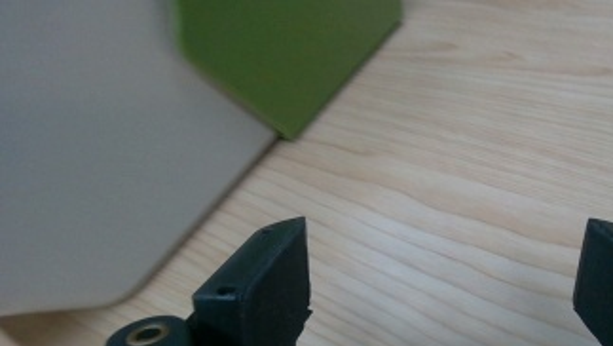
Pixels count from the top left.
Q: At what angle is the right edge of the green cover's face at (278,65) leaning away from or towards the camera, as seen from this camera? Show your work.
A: Normal (right, down, forward): [0.77, 0.24, -0.58]
Result: 48° away
